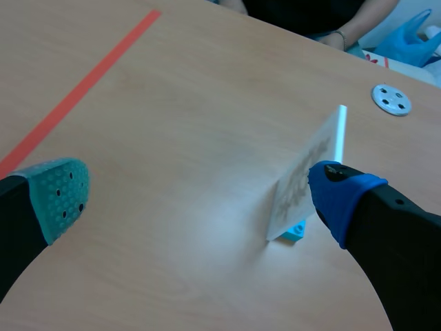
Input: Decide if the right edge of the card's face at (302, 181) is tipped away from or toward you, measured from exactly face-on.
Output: toward
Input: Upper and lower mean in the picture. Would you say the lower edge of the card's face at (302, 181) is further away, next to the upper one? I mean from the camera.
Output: no
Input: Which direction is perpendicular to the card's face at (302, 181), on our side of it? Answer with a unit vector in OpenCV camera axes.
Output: x=-0.94, y=-0.34, z=-0.01
